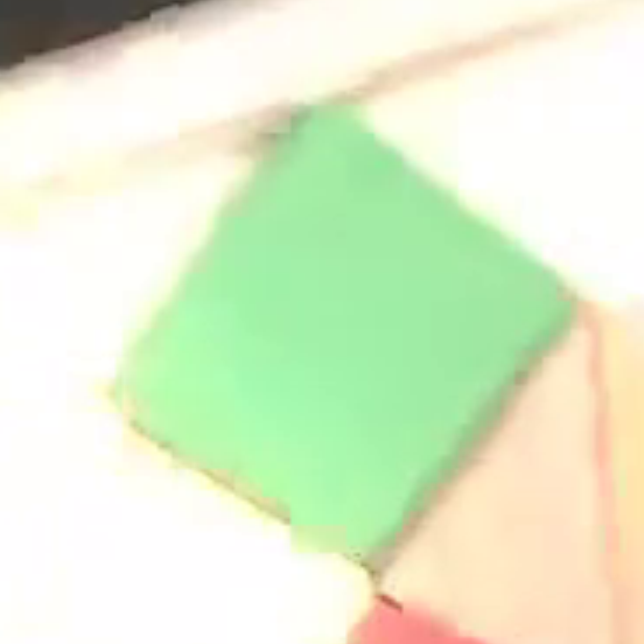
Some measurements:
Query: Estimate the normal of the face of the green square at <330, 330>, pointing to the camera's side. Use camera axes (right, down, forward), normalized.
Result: [0.36, 0.11, -0.93]
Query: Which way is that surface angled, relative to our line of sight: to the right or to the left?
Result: To the right
